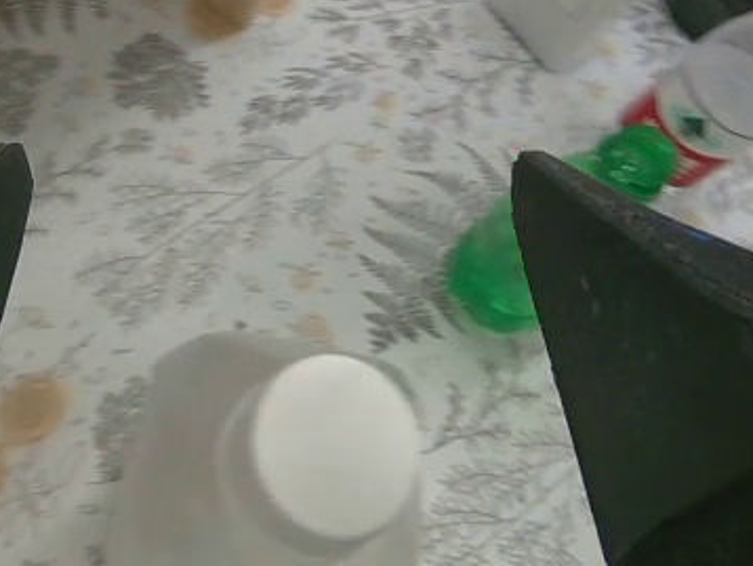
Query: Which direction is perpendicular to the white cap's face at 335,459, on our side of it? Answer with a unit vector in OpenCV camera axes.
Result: (0.32, -0.32, -0.89)
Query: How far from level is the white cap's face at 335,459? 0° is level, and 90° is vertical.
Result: 2°
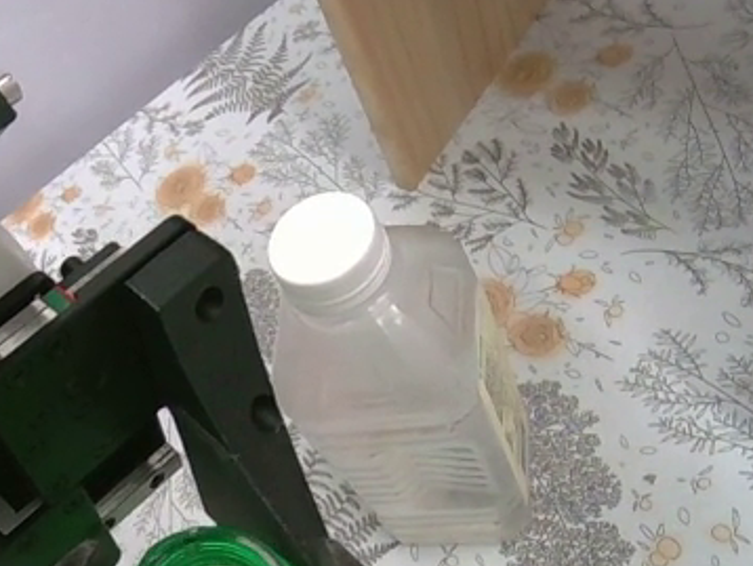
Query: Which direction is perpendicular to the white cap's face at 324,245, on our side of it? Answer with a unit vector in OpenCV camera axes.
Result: (-0.28, -0.54, -0.79)
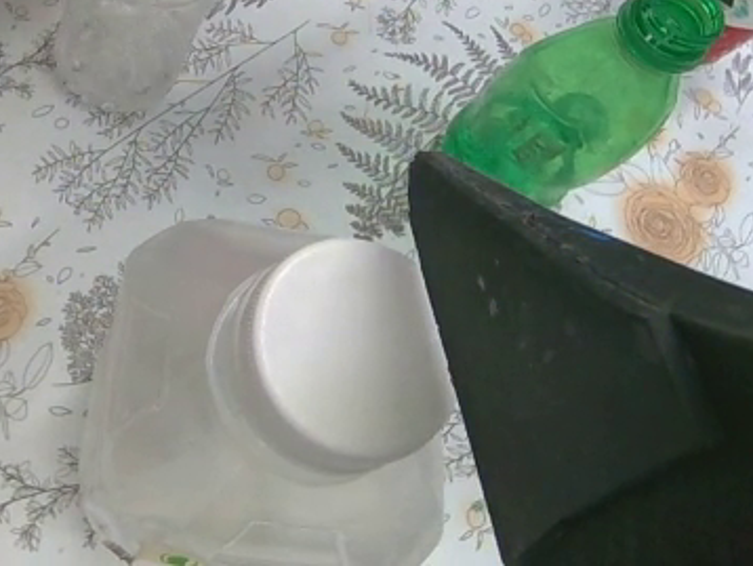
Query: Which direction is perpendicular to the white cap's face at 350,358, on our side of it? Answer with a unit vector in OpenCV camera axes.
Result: (0.33, -0.26, -0.91)
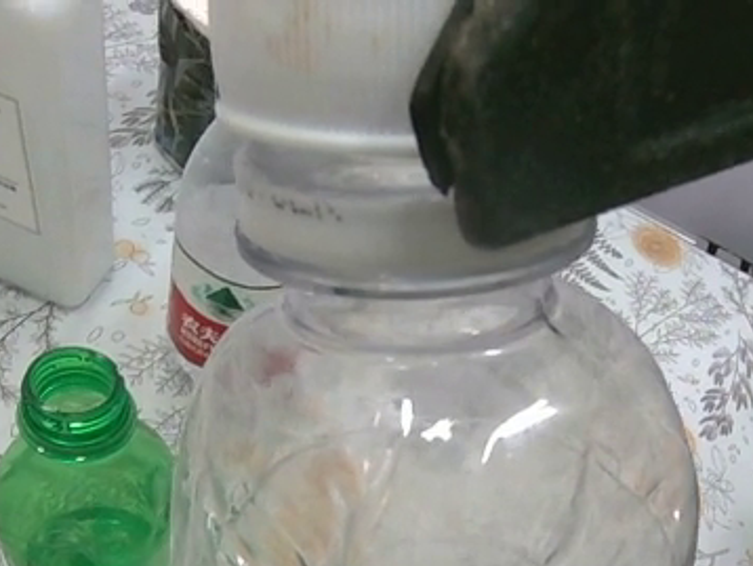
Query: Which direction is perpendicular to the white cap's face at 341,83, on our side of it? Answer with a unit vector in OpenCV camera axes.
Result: (-0.18, 0.24, -0.95)
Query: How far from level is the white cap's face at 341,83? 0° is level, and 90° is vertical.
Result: 63°
